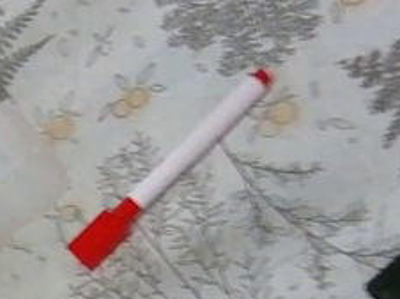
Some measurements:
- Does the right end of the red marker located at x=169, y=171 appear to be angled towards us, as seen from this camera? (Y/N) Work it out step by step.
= Ends: right x=269, y=74; left x=78, y=259
Axis, left to right (right, down, forward): x=0.69, y=-0.70, z=0.19
Result: N
